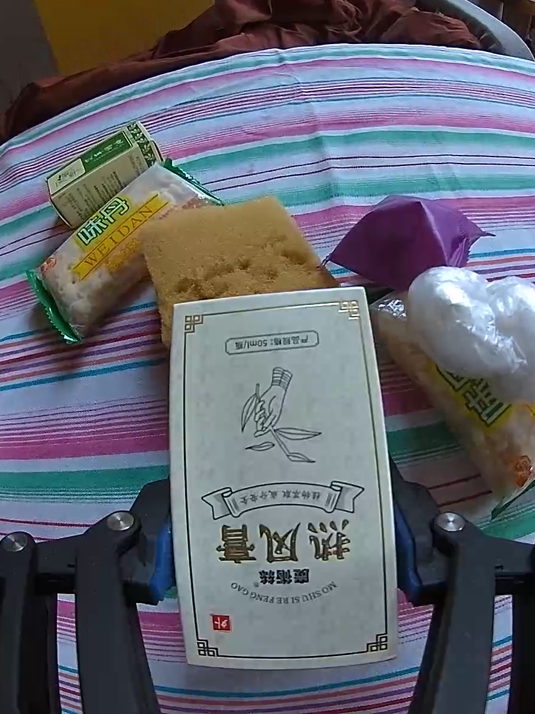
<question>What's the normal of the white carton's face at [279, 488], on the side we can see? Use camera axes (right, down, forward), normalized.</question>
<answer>(-0.11, -0.31, -0.94)</answer>
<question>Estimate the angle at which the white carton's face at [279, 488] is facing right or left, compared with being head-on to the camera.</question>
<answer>5 degrees left</answer>
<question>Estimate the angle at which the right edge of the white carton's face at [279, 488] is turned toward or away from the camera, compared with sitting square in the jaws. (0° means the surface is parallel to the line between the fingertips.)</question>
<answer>4 degrees toward</answer>
